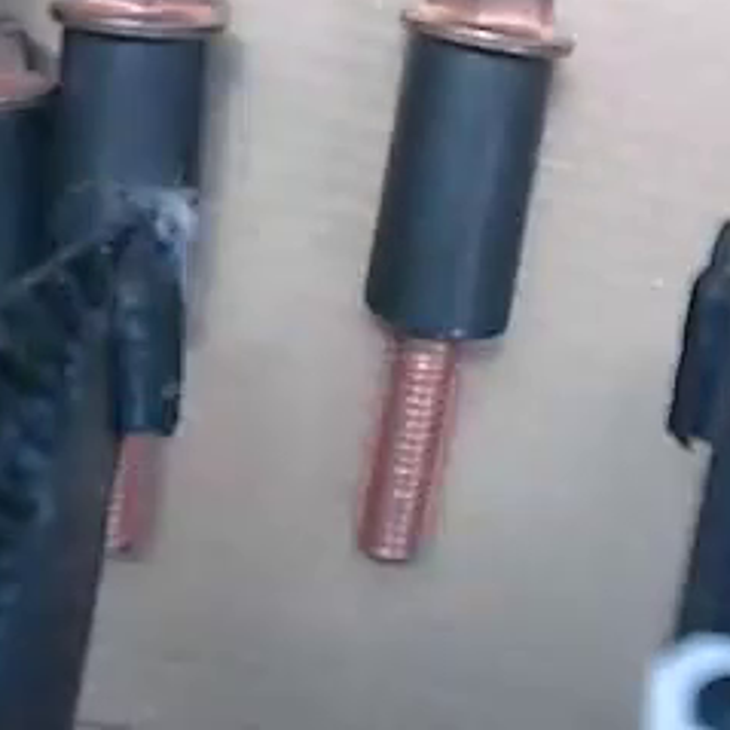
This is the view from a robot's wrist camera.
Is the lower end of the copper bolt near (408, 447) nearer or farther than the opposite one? Farther
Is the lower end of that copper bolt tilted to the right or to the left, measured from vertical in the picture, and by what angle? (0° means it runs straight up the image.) 11 deg to the left
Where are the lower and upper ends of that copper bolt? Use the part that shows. (386, 562) and (430, 337)
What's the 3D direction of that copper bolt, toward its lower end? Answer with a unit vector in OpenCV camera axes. x=-0.18, y=0.91, z=0.37
